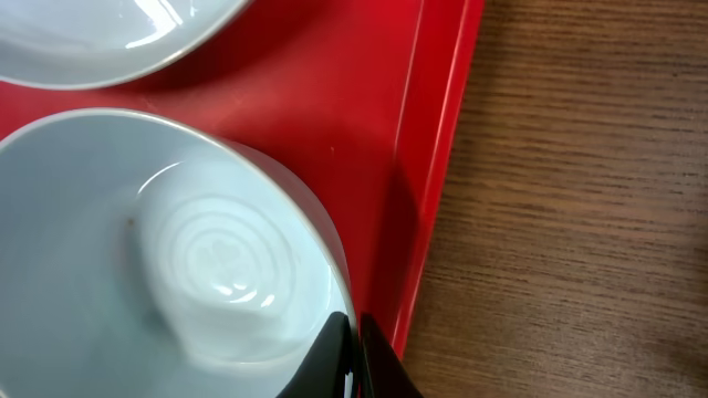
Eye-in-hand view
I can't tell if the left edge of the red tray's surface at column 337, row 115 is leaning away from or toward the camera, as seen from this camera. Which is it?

Away from the camera

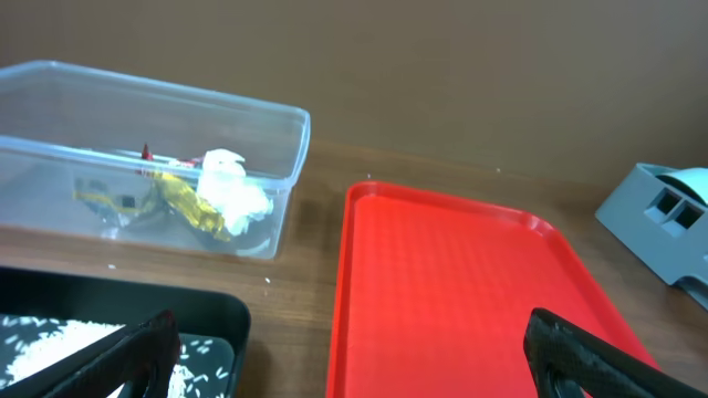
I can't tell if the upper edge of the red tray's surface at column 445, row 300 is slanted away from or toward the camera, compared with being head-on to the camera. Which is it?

Away from the camera

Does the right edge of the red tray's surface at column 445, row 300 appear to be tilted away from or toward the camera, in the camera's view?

Away from the camera

